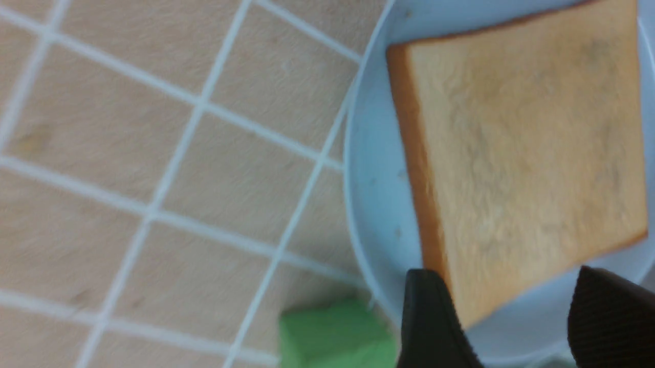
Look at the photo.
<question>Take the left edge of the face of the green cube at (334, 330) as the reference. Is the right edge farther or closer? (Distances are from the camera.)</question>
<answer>farther</answer>
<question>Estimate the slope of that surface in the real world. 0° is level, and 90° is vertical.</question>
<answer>71°</answer>
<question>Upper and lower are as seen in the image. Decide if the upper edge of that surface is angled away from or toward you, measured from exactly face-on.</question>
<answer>away from me</answer>
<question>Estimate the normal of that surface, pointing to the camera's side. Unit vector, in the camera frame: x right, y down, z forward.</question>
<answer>x=0.14, y=-0.88, z=-0.45</answer>
